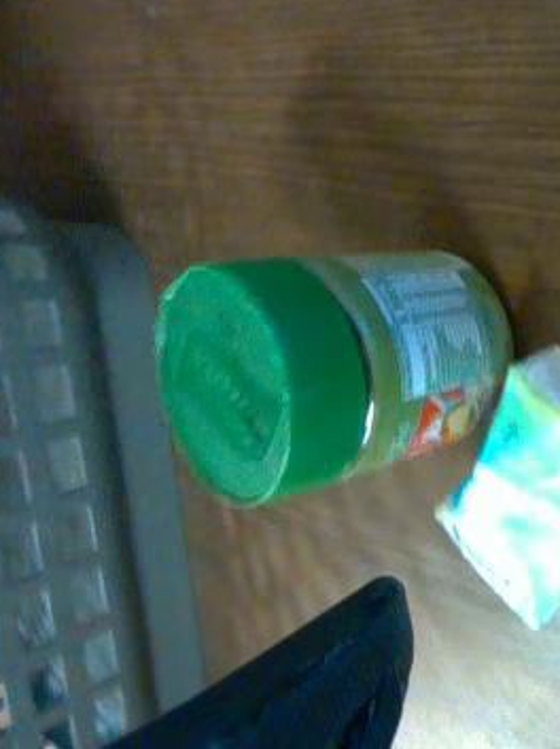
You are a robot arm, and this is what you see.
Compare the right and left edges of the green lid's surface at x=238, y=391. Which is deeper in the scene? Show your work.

Normal (right, down, forward): x=-0.84, y=0.18, z=-0.50
Result: Left.

